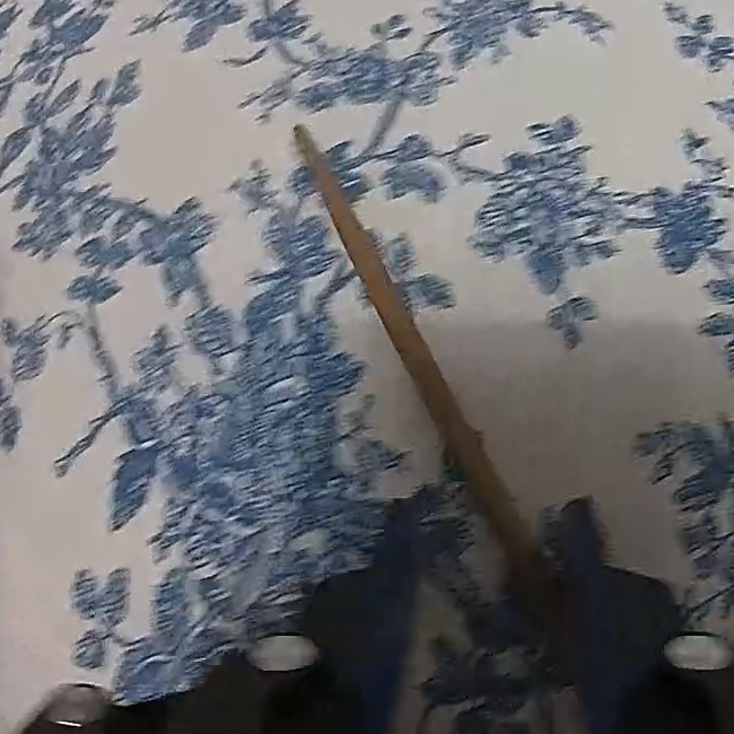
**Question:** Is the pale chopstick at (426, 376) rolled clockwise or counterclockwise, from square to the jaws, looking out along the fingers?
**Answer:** counterclockwise

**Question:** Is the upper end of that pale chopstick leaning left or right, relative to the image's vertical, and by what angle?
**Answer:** 28° left

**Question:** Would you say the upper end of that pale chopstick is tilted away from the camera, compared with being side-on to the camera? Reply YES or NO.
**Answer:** YES

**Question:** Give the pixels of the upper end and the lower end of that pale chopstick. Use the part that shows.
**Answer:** (298, 125) and (561, 623)

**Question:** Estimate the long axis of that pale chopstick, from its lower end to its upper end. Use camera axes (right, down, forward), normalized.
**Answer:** [-0.40, -0.82, 0.40]

